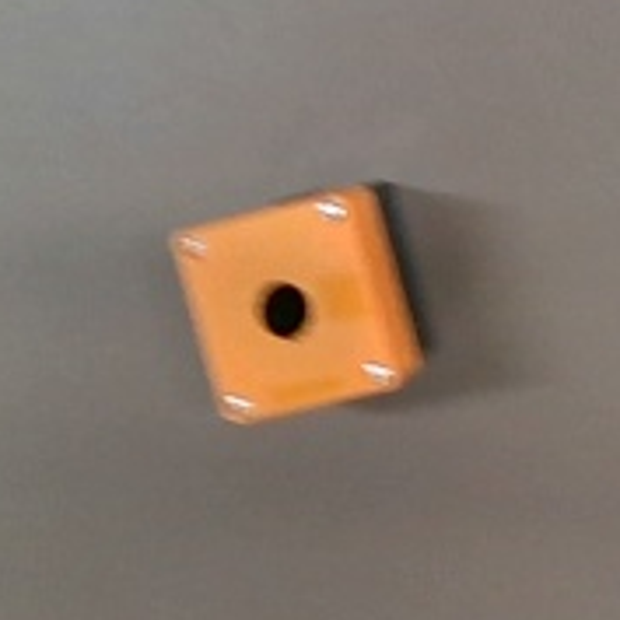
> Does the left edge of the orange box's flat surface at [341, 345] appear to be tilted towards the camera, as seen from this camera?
no
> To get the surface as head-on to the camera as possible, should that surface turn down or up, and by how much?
turn it 12 deg up
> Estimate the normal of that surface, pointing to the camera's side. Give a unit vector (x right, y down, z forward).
x=-0.32, y=0.18, z=-0.93
